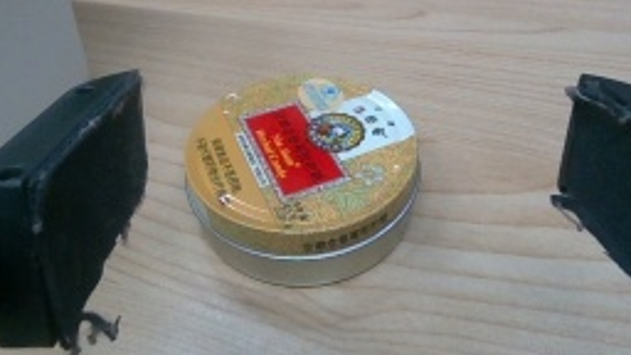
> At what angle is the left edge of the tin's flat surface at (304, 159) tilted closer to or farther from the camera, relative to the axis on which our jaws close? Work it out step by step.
Normal (right, down, forward): [-0.03, -0.69, -0.72]
Line between the fingertips: [1.00, 0.00, 0.04]
Result: 3° farther from the camera
